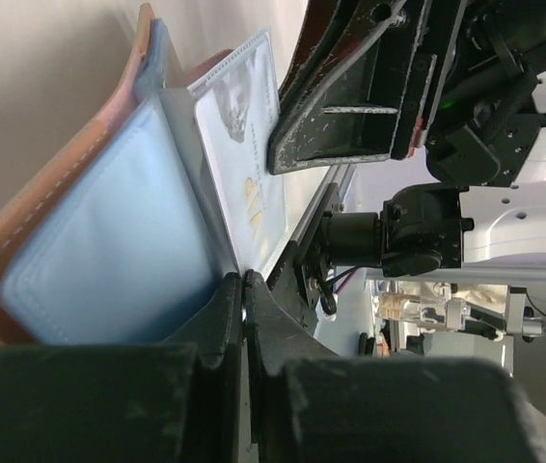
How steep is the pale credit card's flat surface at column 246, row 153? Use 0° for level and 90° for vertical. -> 7°.
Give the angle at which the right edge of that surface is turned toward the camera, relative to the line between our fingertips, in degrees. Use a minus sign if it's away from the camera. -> -66
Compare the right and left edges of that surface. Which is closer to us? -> The left edge.
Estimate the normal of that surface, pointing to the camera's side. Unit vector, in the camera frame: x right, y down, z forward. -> x=0.94, y=0.11, z=-0.33
